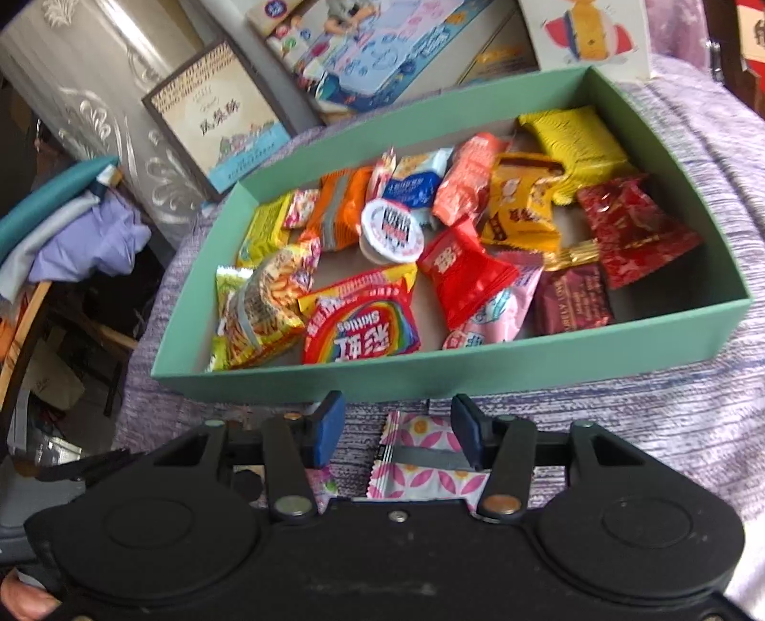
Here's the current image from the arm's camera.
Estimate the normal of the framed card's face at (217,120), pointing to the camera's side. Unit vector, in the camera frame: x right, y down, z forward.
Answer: (0.28, 0.53, -0.80)
